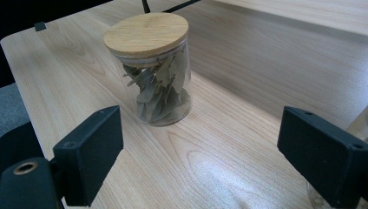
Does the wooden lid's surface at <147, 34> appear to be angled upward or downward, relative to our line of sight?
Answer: up
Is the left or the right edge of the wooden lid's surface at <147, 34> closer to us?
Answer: right
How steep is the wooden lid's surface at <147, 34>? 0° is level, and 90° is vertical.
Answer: 1°
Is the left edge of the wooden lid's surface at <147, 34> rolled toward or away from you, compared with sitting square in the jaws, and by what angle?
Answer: away by 6°
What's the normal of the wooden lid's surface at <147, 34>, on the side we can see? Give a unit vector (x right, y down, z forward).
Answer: (-0.10, -0.68, -0.72)
